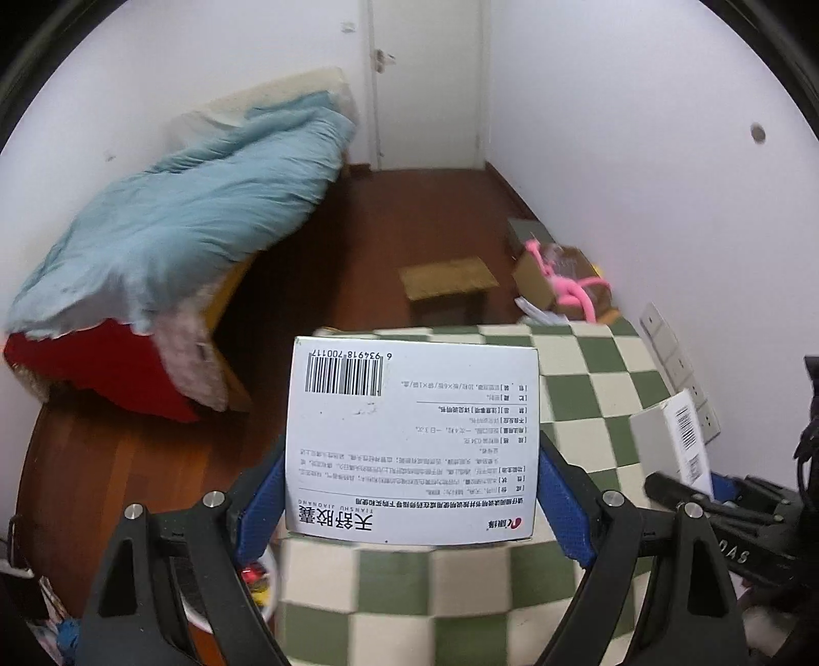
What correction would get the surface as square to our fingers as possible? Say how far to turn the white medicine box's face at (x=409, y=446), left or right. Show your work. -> Normal (right, down, forward): [0.04, -0.29, -0.96]
Fingers: [0.00, -0.22, 0.98]
Result: turn it 2° left
